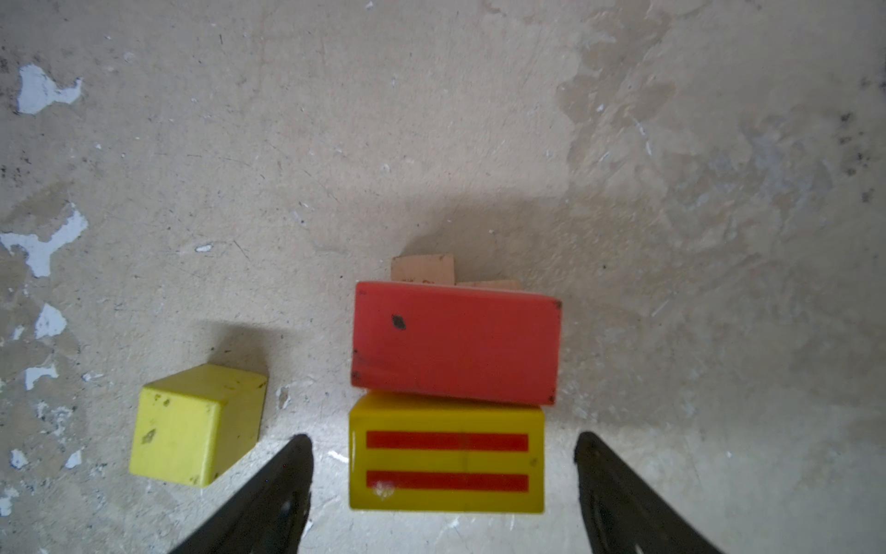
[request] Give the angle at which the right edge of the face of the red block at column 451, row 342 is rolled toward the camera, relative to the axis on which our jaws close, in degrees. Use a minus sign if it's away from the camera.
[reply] 3
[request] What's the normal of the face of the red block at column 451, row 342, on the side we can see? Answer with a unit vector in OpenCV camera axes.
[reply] (-0.03, 0.01, -1.00)
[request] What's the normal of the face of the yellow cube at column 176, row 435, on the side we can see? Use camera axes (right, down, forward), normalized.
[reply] (-0.03, 0.03, -1.00)
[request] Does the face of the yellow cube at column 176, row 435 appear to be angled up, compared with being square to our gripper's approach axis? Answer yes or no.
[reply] Yes
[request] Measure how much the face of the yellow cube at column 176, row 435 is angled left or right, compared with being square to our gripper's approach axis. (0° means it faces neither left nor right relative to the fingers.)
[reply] 3° left
